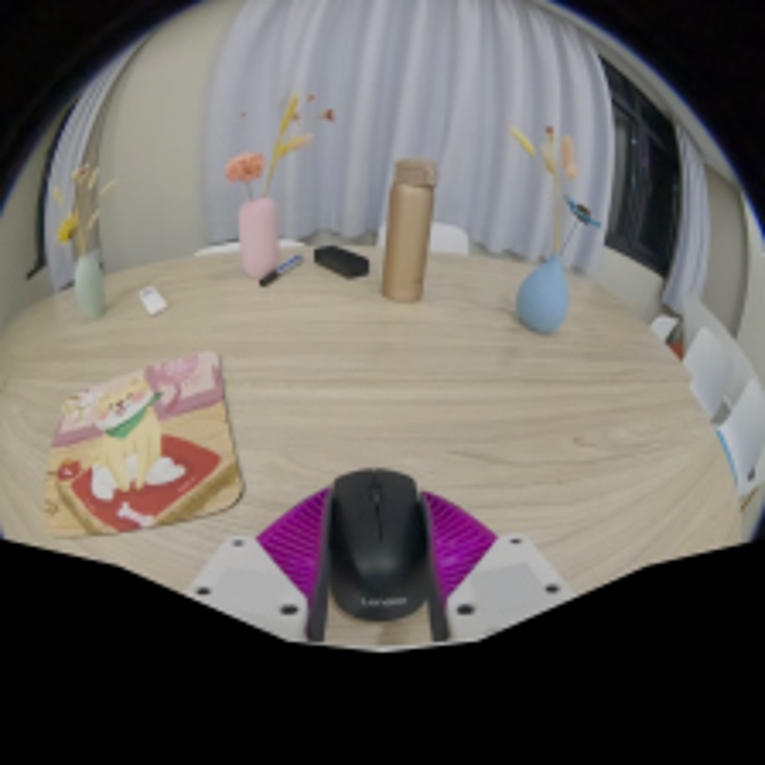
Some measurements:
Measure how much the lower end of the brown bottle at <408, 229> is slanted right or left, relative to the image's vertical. left by 5°
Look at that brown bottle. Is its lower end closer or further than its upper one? further
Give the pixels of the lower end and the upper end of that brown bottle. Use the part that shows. <401, 301> and <414, 160>
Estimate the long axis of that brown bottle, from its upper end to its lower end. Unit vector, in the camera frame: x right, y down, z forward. x=-0.06, y=0.76, z=0.64
